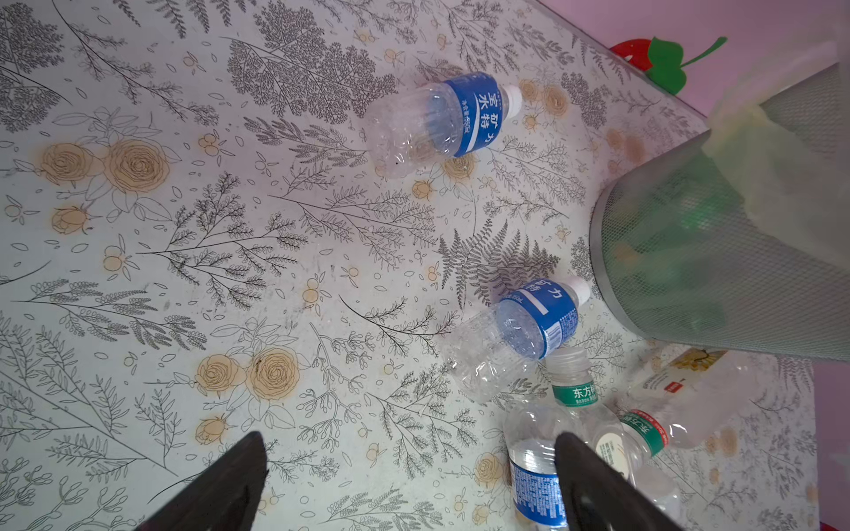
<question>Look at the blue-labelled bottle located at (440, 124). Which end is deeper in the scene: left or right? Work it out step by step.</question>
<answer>Ends: right (520, 87); left (370, 158)
Axis, left to right (right, down, forward): [0.82, -0.48, 0.32]
Result: The right end</answer>
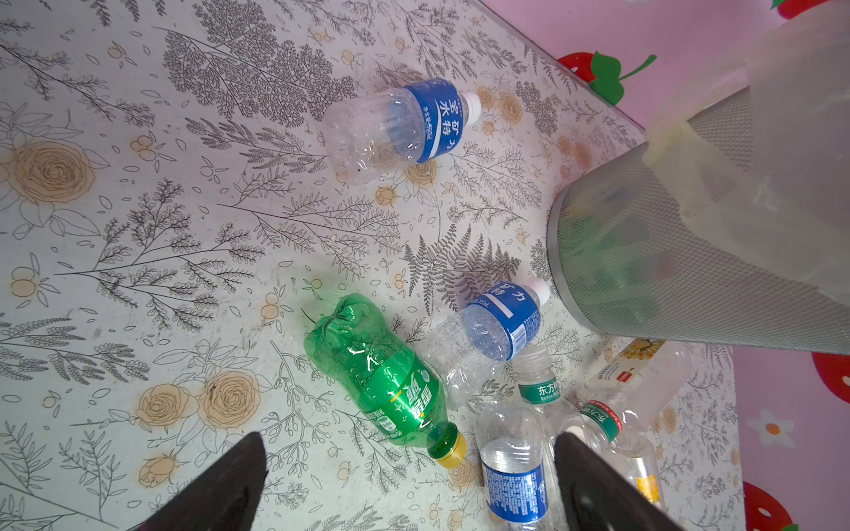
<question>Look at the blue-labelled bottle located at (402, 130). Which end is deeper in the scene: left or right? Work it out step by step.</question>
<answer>Ends: right (479, 96); left (330, 162)
Axis, left to right (right, down, forward): [0.76, -0.49, 0.42]
Result: The right end</answer>
